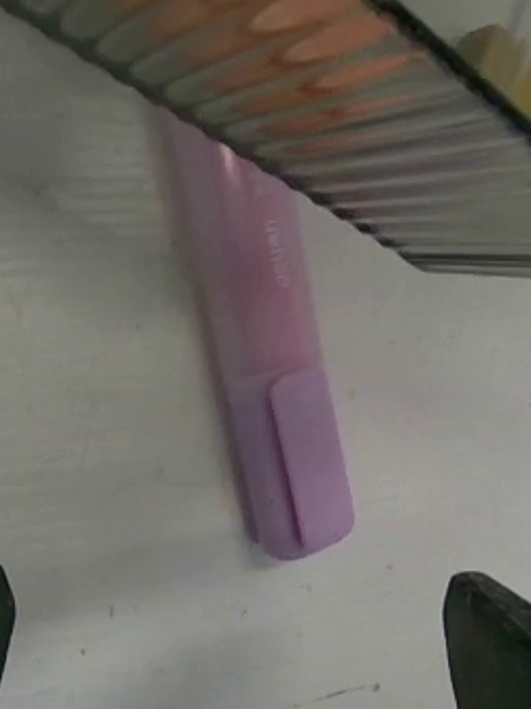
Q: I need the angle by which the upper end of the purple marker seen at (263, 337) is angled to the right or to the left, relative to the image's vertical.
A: 12 degrees left.
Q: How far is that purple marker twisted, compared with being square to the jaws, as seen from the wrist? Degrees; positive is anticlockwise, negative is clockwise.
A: 15
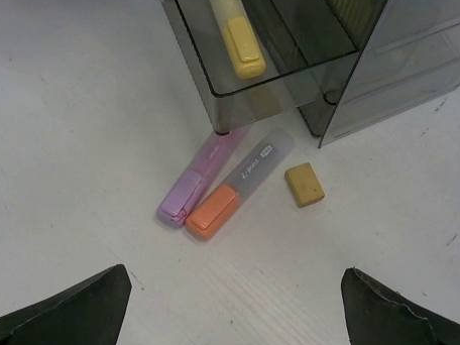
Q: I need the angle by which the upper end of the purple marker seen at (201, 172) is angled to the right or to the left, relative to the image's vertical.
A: 37 degrees right.
